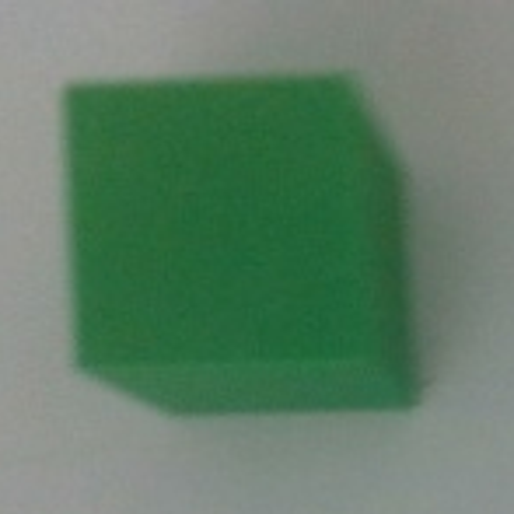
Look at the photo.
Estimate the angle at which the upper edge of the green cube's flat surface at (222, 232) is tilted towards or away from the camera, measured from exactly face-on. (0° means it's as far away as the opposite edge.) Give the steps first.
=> Normal (right, down, forward): x=-0.24, y=-0.09, z=-0.97
Result: 6 deg away.
